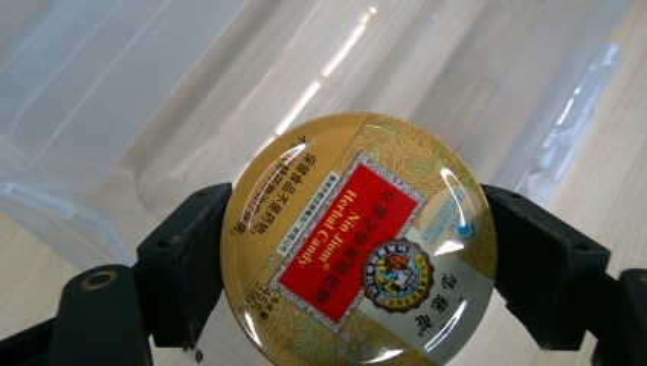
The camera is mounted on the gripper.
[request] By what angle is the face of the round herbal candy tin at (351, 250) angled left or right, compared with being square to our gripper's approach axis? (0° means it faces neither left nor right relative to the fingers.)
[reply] 0°.
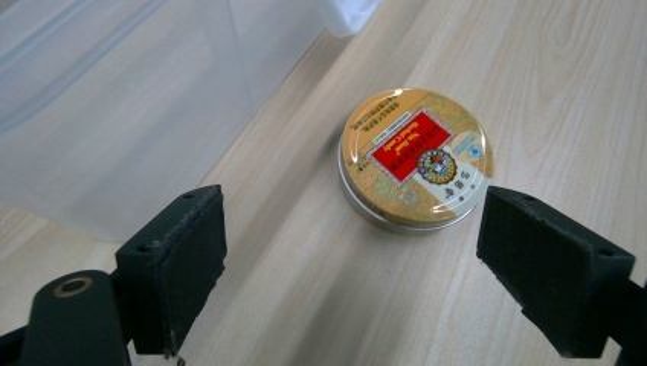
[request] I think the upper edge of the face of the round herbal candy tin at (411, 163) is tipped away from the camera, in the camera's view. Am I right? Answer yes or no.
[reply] Yes.
